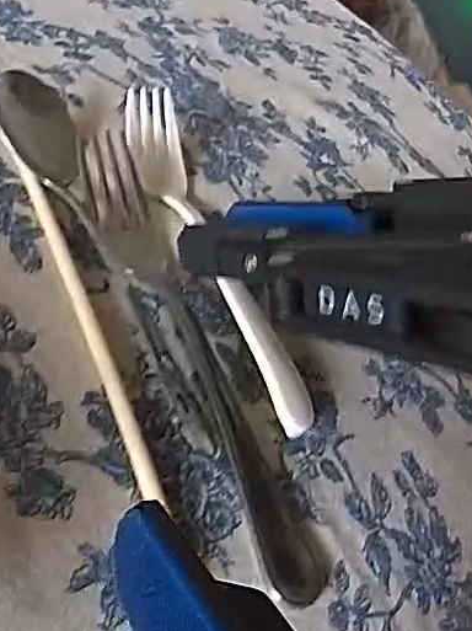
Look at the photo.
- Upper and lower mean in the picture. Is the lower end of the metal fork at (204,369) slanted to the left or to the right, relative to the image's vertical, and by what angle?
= 25 degrees right
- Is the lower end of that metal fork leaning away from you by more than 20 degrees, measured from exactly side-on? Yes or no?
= no
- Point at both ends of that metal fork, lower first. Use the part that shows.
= (304,606) and (82,140)
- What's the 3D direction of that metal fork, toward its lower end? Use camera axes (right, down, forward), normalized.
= (0.44, 0.77, -0.46)
